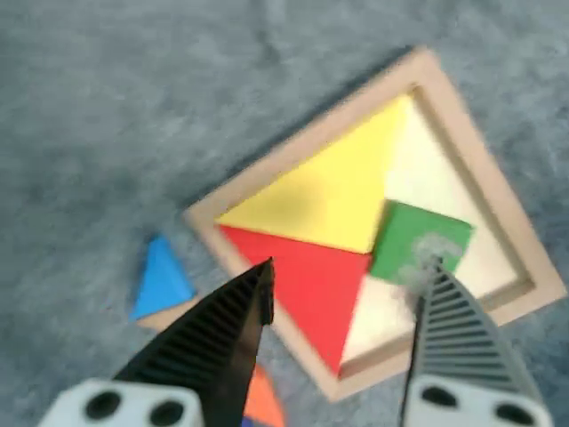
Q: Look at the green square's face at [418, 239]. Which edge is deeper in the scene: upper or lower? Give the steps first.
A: Normal (right, down, forward): [-0.06, 0.33, -0.94]
Result: the lower edge
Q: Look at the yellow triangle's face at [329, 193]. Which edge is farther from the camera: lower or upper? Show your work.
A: Normal (right, down, forward): [-0.09, 0.32, -0.94]
Result: the lower edge
